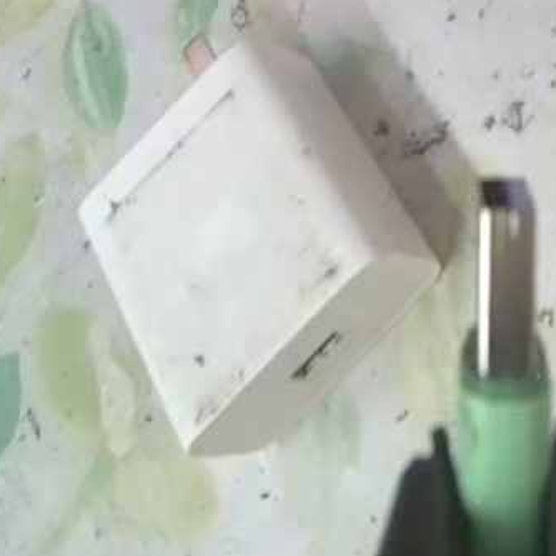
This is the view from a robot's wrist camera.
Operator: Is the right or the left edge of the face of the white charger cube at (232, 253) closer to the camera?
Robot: right
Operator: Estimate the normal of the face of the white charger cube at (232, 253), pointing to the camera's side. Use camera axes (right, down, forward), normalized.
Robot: [-0.56, -0.06, -0.83]
